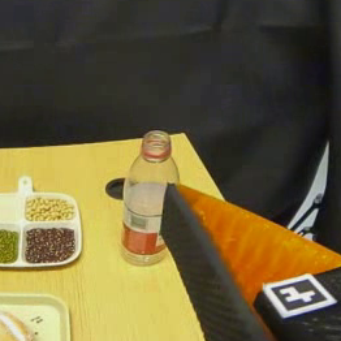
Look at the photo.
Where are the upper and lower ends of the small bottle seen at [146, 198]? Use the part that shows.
[155, 130] and [134, 264]
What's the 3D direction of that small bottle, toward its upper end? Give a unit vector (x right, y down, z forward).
(0.10, -0.83, -0.55)
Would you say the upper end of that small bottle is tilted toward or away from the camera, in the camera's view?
toward
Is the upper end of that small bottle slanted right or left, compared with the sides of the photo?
right
